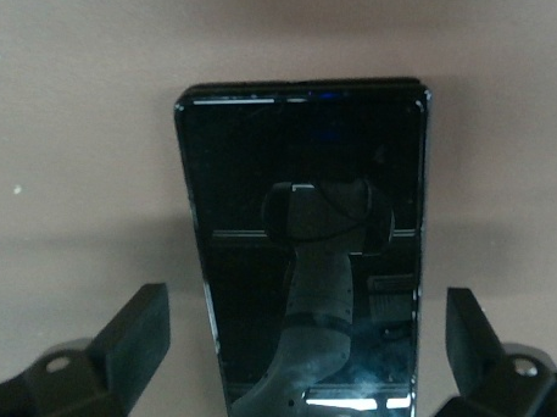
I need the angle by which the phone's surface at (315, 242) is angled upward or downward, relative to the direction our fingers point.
14 deg down.

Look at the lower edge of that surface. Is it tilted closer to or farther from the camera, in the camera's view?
Farther.

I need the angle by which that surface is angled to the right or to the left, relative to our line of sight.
4 deg left.

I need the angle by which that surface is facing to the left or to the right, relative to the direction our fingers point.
1 deg left.

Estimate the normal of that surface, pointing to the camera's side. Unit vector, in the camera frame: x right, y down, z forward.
x=-0.13, y=0.51, z=-0.85

